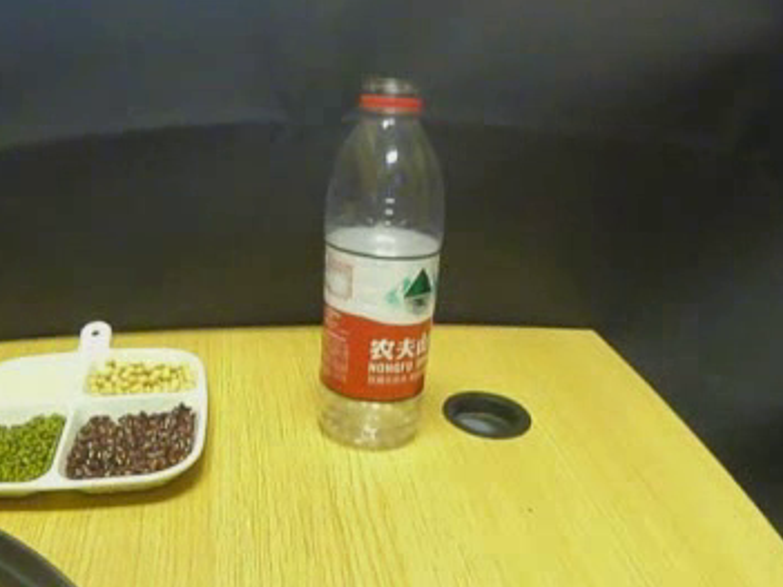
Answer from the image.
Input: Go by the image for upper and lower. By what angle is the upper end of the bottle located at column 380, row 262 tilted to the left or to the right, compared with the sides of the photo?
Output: to the right by 2°
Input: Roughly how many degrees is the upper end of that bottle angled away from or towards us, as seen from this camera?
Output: towards us by 8°
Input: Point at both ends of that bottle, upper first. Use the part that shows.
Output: column 381, row 78 and column 368, row 448
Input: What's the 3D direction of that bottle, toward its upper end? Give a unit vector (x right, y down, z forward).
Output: x=0.06, y=-0.98, z=-0.17
